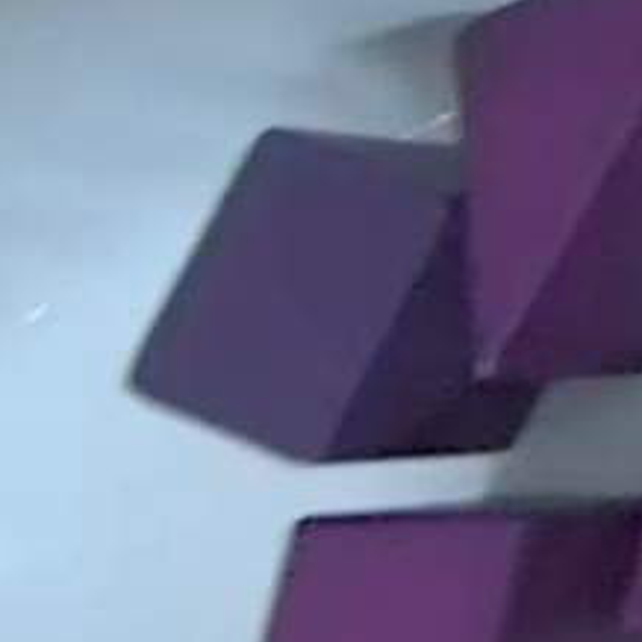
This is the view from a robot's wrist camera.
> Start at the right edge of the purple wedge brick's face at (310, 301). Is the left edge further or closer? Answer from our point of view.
Further
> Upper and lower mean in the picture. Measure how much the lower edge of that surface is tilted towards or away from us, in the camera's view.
Towards by 7°
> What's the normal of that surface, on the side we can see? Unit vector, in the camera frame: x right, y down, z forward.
(-0.67, -0.08, -0.73)
